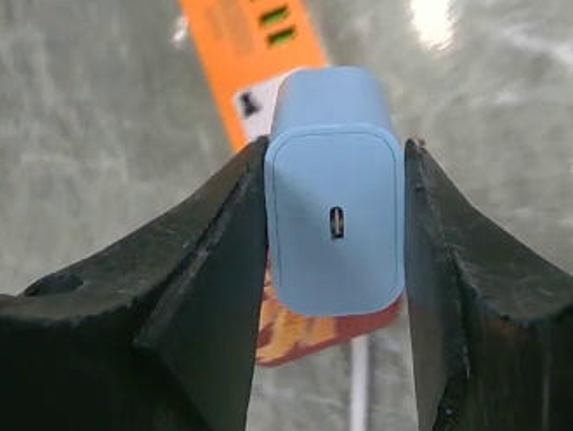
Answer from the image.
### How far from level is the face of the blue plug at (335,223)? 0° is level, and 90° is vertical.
17°

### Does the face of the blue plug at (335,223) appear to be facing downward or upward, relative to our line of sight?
downward

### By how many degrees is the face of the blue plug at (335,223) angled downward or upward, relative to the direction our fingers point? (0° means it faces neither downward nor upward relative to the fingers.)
37° upward

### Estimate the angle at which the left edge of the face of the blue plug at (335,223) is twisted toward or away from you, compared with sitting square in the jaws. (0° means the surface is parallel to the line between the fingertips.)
5° toward me

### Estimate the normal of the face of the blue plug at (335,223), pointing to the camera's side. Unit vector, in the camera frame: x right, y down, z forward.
[-0.02, 0.42, -0.91]

